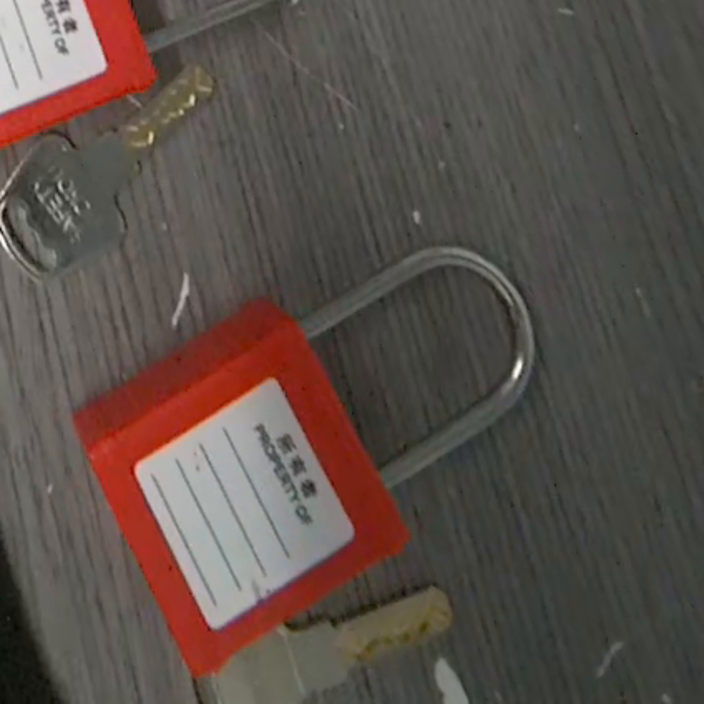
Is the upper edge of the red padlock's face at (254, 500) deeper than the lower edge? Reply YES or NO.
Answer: NO
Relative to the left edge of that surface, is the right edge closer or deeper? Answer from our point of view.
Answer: deeper
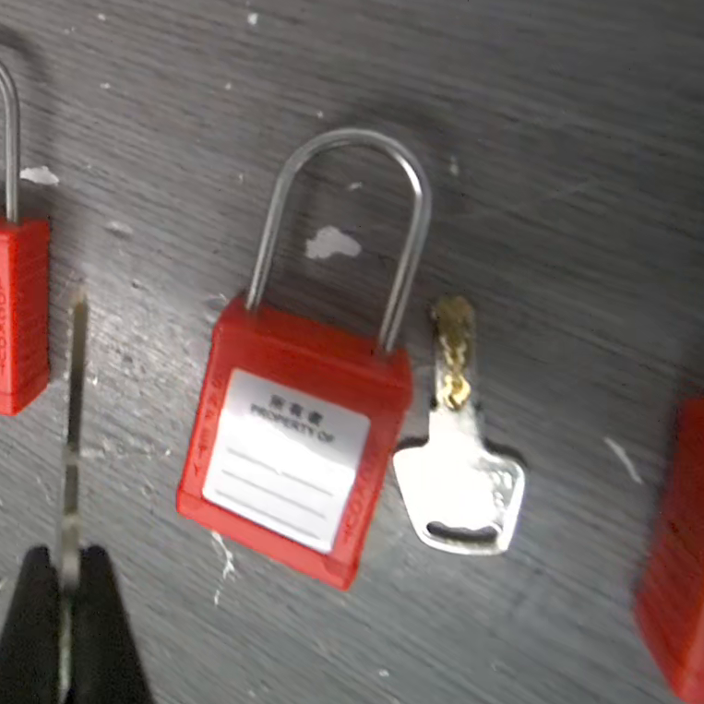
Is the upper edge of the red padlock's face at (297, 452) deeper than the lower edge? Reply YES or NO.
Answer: NO
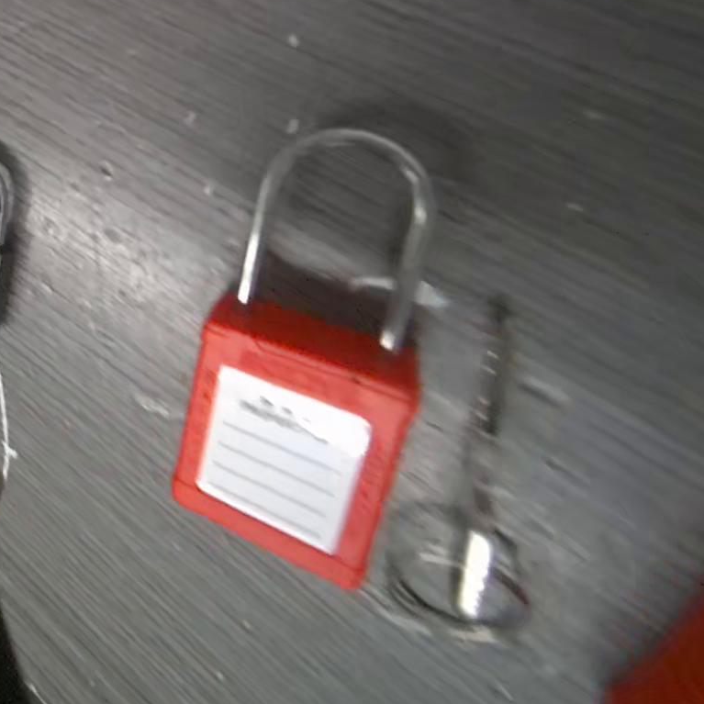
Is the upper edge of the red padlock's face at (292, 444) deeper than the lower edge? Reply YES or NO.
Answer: NO
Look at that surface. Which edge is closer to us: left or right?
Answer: the right edge
